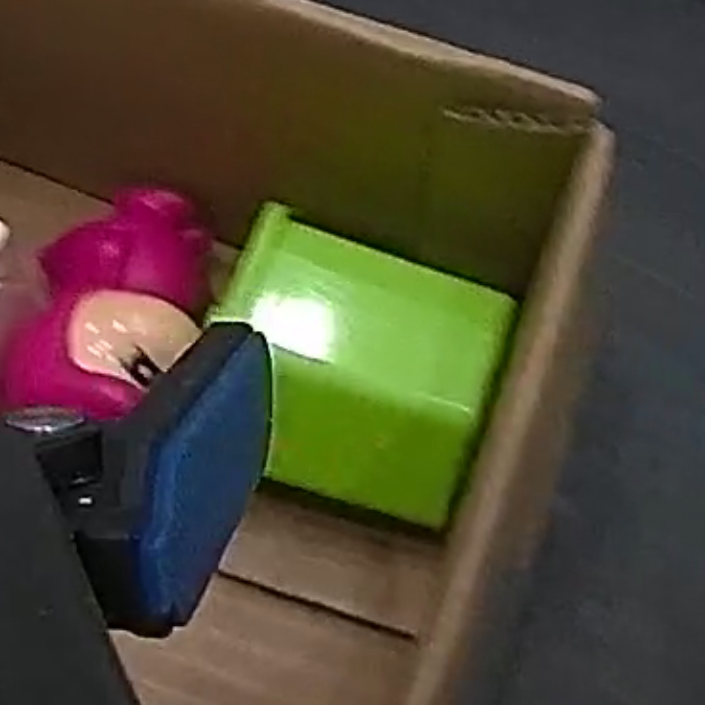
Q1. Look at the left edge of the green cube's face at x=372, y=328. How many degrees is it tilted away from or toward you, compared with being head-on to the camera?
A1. toward by 7°

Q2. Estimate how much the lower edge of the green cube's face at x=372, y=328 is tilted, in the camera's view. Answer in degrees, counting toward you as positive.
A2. 23

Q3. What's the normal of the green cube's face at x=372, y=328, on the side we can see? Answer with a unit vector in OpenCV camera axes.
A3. (0.10, -0.37, -0.92)

